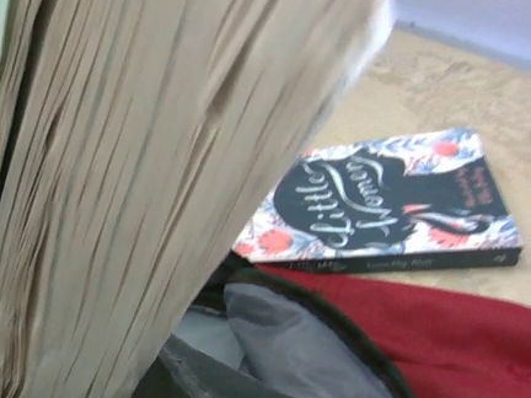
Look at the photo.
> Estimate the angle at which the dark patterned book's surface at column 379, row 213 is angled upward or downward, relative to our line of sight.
Upward by 43 degrees.
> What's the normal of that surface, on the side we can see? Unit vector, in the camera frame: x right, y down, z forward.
x=-0.07, y=-0.71, z=-0.70
